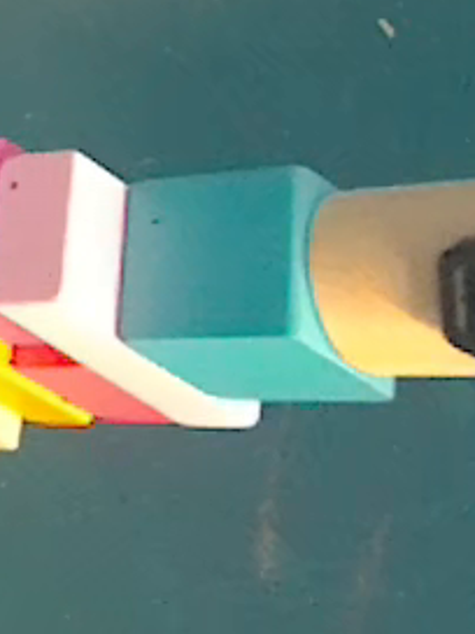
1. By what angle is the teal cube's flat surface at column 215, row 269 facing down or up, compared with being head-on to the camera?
up by 24°
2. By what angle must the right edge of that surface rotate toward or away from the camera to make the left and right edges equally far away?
turn it away from the camera by 24°
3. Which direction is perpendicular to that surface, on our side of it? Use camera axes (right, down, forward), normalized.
(-0.36, -0.37, -0.86)
